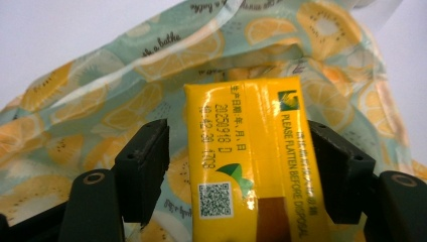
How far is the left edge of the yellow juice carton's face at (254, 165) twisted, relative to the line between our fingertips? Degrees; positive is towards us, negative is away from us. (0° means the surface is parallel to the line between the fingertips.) 0
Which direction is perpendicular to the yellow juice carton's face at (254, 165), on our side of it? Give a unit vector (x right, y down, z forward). (0.01, -0.24, -0.97)
